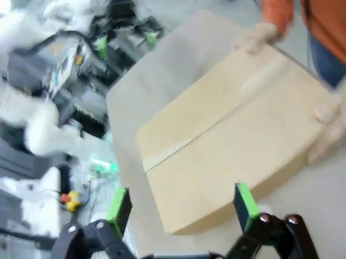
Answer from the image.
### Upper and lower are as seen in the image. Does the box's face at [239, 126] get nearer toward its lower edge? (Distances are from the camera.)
Yes

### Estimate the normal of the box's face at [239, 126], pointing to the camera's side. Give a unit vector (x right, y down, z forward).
[-0.56, -0.42, -0.72]

